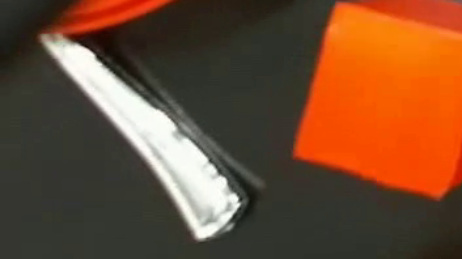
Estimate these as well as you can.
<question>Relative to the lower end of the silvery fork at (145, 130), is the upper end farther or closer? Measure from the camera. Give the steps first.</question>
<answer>Ends: upper (50, 30); lower (235, 225)
Axis, lower to upper (right, down, forward): [-0.64, -0.75, 0.18]
Result: farther</answer>
